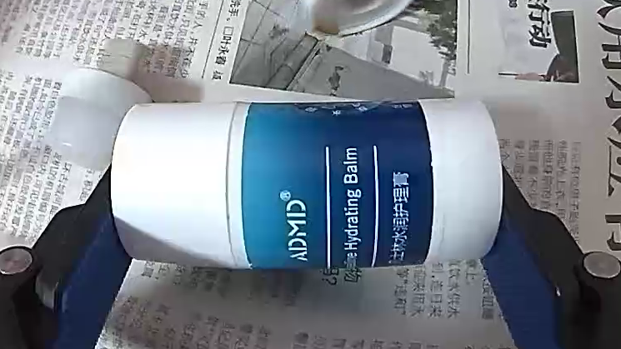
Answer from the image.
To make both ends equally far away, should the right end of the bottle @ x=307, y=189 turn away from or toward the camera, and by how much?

turn it away from the camera by 1°

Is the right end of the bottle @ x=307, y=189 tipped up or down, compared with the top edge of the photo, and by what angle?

0°

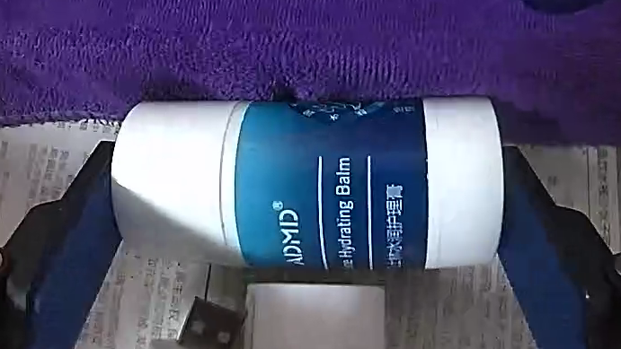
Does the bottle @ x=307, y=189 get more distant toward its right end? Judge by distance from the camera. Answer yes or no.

no

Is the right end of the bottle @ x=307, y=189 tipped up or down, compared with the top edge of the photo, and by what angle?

up by 1°

